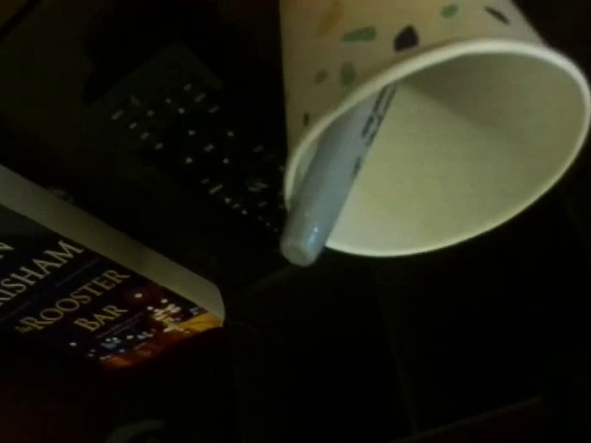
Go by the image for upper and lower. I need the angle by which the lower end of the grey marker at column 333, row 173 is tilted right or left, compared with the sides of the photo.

26° left

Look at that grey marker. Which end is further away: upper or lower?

upper

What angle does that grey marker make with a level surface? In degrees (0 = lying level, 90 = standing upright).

44°

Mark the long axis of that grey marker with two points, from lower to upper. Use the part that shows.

column 289, row 262 and column 381, row 78

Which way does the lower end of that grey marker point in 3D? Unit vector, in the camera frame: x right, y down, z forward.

x=-0.44, y=0.89, z=-0.10

